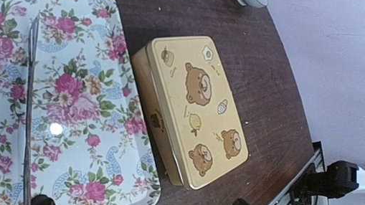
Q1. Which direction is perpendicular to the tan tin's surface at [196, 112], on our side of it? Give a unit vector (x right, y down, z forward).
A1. x=0.62, y=-0.19, z=-0.76

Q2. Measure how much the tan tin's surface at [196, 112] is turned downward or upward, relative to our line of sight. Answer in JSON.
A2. {"direction": "up", "degrees": 13}

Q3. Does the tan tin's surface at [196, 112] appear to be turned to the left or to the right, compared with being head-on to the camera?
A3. right

